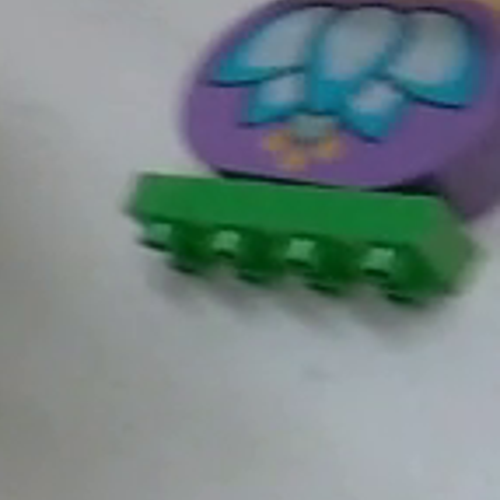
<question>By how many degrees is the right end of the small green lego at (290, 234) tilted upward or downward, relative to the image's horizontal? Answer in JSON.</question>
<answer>{"direction": "down", "degrees": 7}</answer>
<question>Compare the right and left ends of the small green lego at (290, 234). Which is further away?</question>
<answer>left</answer>
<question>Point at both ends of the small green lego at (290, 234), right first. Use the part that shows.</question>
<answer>(475, 256) and (124, 212)</answer>
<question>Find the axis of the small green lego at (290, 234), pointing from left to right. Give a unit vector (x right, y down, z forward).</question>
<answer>[0.88, 0.22, -0.42]</answer>
